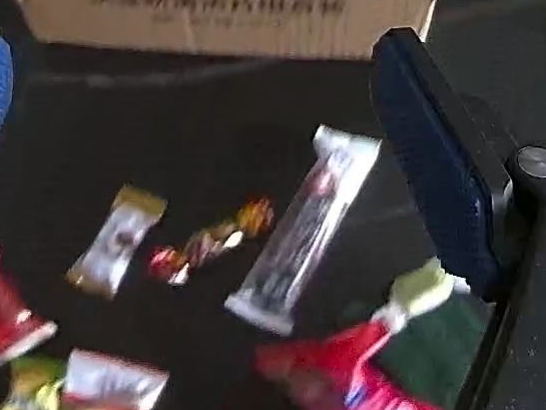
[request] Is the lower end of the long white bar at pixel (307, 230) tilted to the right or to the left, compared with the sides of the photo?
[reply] Left
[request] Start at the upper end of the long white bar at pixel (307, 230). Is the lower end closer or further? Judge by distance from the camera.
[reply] Closer
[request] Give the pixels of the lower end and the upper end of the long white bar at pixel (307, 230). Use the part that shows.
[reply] (248, 323) and (360, 133)
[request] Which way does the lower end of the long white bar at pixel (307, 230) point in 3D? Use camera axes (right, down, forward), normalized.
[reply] [-0.48, 0.82, -0.32]
